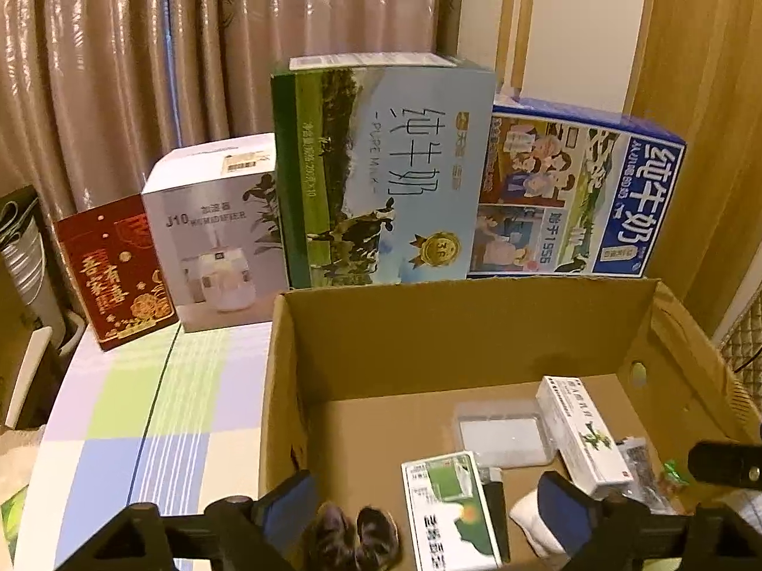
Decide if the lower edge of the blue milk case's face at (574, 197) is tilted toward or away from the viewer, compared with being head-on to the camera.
Away
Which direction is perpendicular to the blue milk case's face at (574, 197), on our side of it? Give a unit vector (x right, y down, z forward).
x=0.06, y=0.57, z=-0.82
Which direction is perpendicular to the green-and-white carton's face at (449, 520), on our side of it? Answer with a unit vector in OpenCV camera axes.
x=-0.14, y=-0.79, z=-0.60
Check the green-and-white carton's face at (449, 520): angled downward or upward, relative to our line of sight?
Up
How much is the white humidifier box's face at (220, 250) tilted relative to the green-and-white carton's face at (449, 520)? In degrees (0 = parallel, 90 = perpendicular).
90 degrees
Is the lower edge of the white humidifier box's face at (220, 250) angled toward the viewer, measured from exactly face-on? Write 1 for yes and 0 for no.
0
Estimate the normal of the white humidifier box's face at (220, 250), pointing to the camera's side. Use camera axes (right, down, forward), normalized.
x=0.17, y=0.58, z=-0.80
